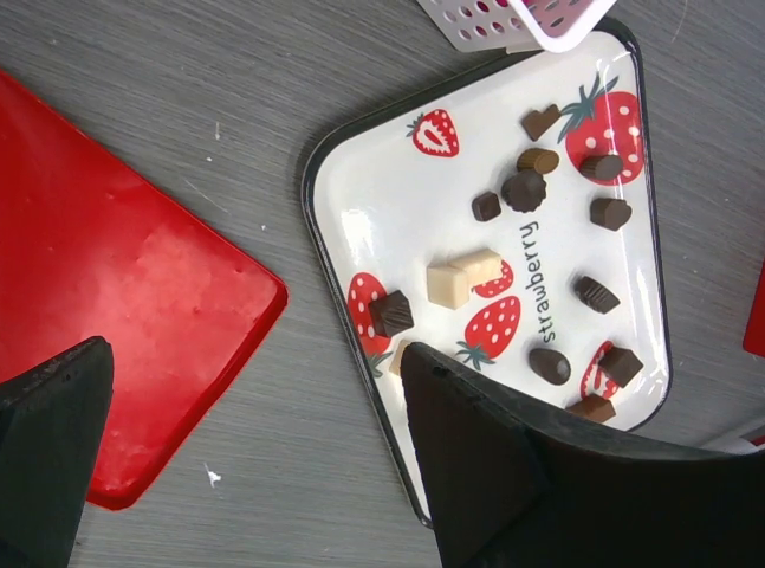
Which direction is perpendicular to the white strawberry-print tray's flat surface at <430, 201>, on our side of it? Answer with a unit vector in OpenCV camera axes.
x=0.45, y=0.28, z=-0.85
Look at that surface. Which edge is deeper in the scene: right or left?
right
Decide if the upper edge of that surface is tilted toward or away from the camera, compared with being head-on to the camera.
toward
